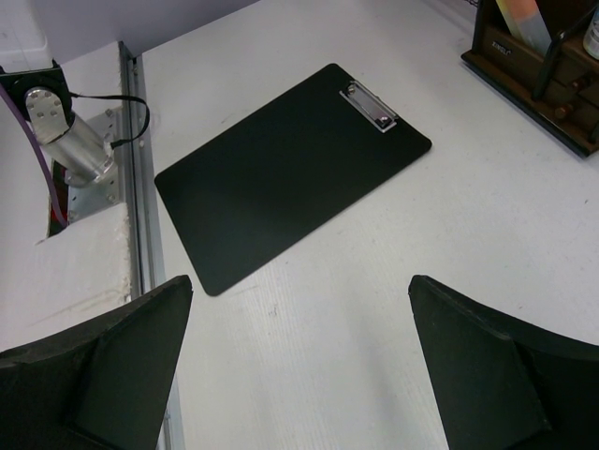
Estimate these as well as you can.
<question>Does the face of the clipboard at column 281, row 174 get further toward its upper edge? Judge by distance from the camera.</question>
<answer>yes</answer>
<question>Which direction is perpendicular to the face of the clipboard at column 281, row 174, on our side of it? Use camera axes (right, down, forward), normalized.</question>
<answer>(-0.25, -0.47, -0.85)</answer>
